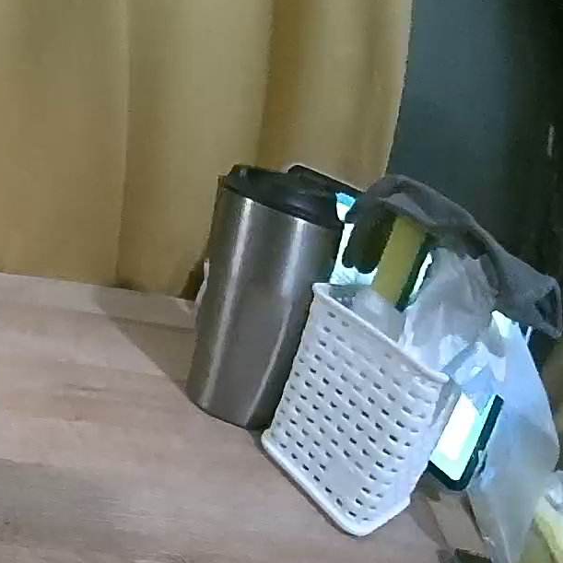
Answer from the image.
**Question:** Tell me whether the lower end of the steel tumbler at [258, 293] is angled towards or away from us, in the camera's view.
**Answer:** away

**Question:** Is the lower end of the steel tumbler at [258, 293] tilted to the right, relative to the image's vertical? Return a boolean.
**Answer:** false

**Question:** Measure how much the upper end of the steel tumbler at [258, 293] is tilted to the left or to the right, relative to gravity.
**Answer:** left by 3 deg

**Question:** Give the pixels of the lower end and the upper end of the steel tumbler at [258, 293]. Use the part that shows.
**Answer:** [220, 420] and [284, 164]

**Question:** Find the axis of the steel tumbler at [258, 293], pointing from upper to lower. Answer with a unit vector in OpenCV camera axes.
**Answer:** (-0.30, 0.92, 0.25)

